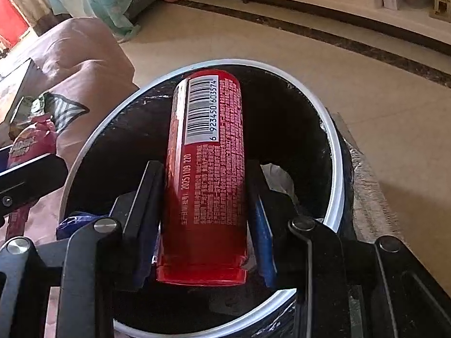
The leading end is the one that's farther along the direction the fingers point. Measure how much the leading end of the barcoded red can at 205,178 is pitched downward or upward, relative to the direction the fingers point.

Up by 37 deg

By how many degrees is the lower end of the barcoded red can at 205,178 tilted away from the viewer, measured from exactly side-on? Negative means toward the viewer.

-25

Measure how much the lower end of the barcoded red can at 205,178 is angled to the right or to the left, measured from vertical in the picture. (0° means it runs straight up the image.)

Left by 2 deg

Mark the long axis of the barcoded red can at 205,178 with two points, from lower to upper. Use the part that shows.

201,286 and 209,69

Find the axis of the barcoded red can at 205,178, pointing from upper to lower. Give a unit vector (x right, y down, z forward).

x=0.00, y=0.92, z=-0.40

